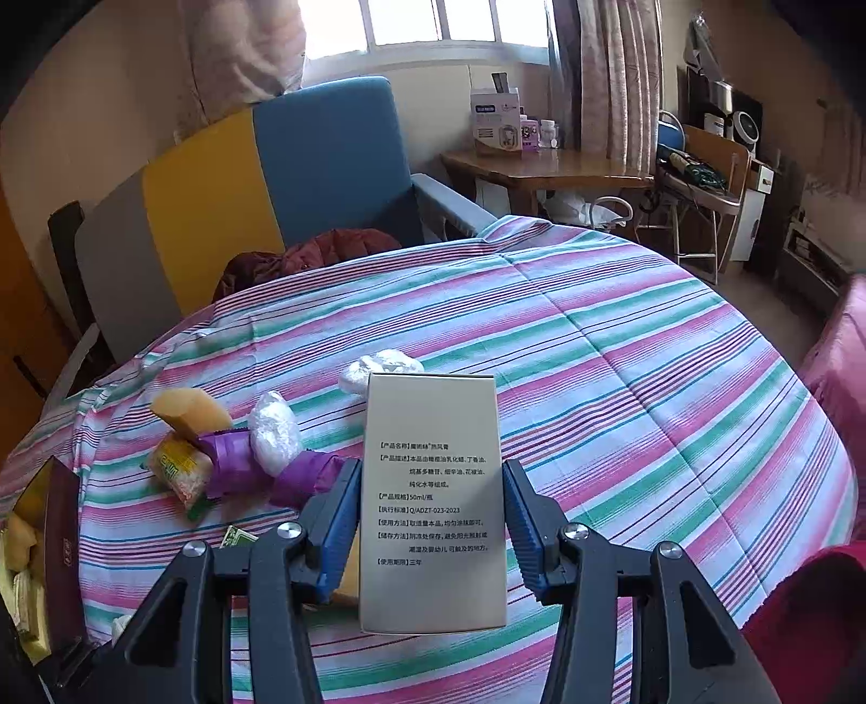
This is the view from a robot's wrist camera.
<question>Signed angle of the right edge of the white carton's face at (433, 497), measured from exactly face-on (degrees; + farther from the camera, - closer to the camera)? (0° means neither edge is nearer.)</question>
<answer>1</answer>
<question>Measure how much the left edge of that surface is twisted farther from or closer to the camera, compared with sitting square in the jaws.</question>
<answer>1 deg closer</answer>
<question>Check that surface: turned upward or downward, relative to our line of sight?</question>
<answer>Up</answer>
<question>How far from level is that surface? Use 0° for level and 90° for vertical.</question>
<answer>16 deg</answer>
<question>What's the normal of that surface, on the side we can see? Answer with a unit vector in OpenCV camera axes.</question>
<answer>[0.02, -0.55, -0.84]</answer>
